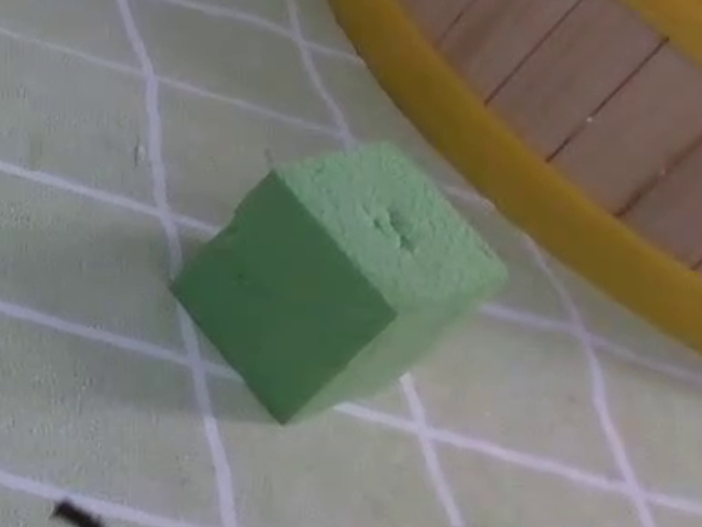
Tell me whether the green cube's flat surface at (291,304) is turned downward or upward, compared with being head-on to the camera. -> downward
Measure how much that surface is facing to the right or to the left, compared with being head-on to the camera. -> to the left by 37°
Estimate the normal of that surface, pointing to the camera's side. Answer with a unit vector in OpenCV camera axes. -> x=-0.57, y=0.18, z=-0.80
